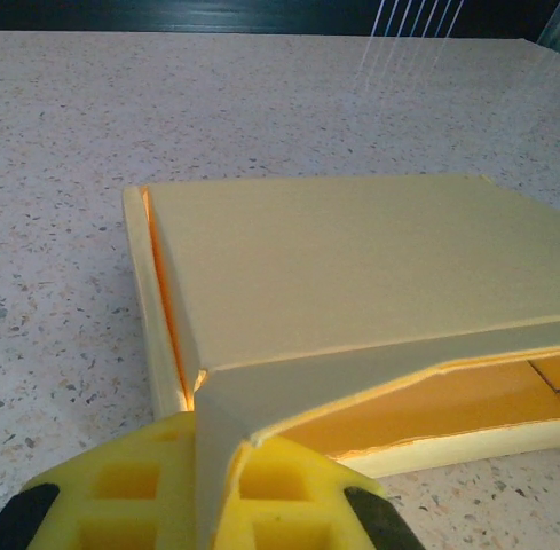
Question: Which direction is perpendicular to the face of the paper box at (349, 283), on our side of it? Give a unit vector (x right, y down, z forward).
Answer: (0.15, -0.82, -0.56)

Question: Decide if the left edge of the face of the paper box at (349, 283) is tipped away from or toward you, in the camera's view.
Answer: toward

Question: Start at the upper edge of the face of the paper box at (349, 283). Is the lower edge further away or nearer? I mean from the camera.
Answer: nearer

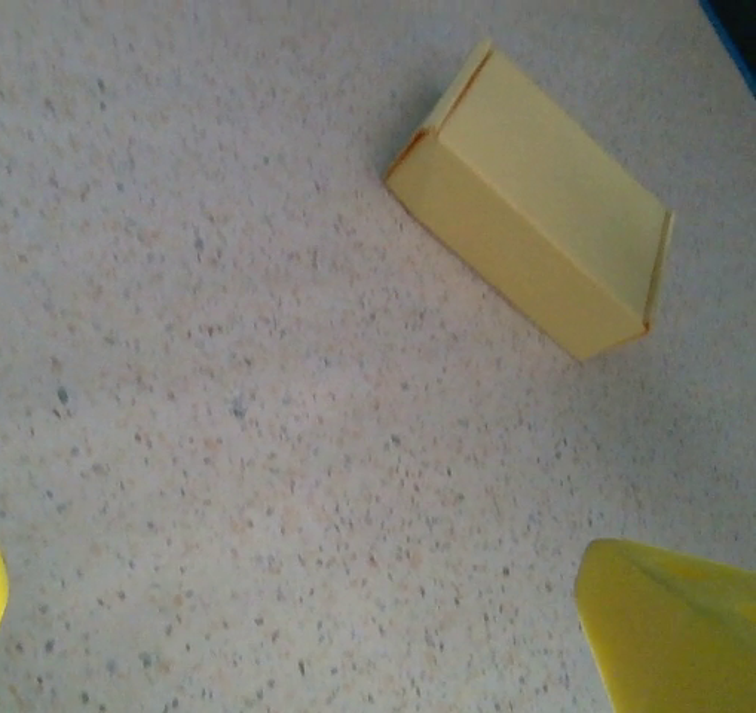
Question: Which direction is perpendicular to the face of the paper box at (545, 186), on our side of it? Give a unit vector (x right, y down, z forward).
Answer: (0.54, -0.35, -0.77)

